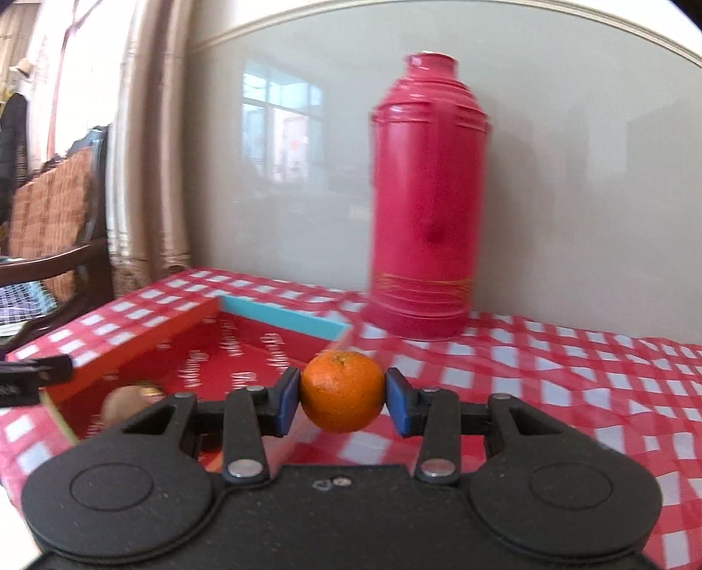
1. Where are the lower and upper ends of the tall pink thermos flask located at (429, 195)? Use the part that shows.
(417, 339) and (430, 52)
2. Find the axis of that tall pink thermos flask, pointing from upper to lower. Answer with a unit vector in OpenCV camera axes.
(-0.01, 0.93, 0.36)
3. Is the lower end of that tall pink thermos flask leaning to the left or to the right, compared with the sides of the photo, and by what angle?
To the left by 3 deg.
